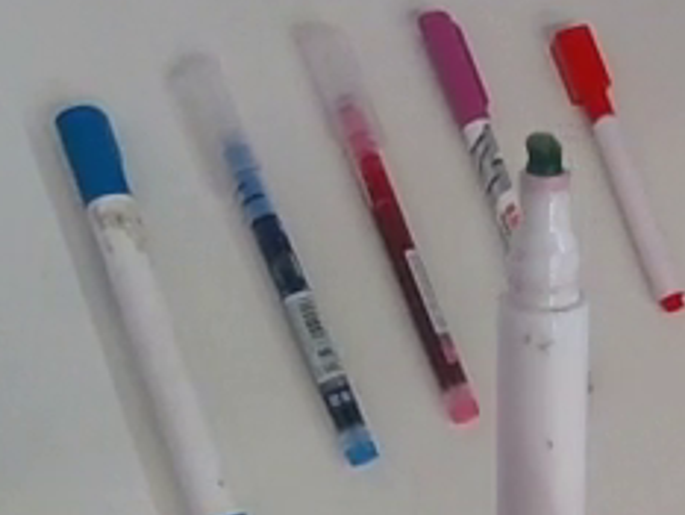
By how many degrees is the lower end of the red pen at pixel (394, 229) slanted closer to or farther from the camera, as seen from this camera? 23° closer to the camera
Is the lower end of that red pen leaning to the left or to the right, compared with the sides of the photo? to the right
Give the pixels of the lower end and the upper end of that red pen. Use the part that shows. (468, 423) and (314, 20)
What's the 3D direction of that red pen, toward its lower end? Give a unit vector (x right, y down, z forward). (0.31, 0.88, -0.37)
